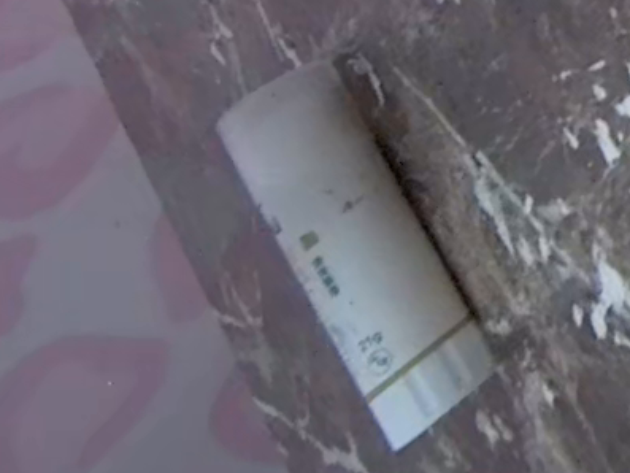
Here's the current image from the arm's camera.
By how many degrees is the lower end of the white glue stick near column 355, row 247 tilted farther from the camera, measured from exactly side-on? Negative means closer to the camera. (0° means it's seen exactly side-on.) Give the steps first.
Ends: lower column 446, row 412; upper column 265, row 85
Axis, upper to lower (right, down, forward): x=0.52, y=0.85, z=-0.10
Result: -5
